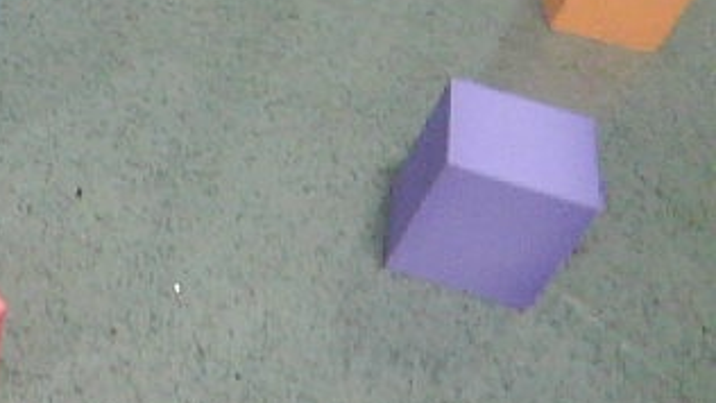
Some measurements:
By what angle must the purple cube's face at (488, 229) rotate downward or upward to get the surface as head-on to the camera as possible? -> Turn it up by 41°.
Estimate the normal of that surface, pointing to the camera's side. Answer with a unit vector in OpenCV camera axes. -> x=-0.06, y=0.63, z=-0.77
